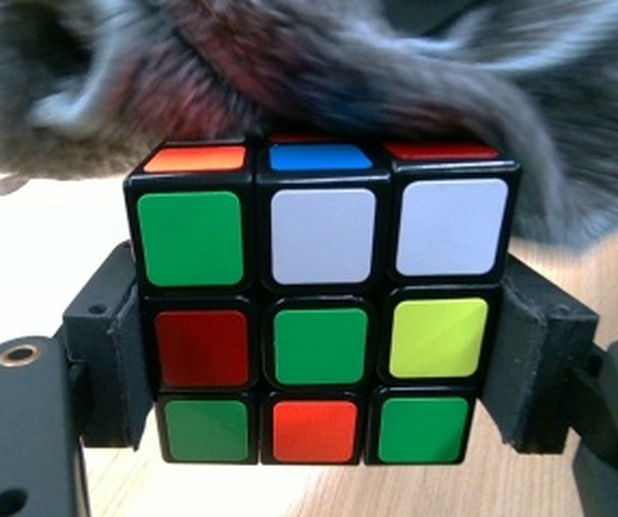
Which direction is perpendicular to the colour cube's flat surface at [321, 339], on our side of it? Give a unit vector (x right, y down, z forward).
x=0.08, y=0.36, z=-0.93
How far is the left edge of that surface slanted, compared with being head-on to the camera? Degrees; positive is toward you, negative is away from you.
6
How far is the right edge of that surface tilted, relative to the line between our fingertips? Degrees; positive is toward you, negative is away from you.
2
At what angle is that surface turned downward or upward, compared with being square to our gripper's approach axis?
down by 3°
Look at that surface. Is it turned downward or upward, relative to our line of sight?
down
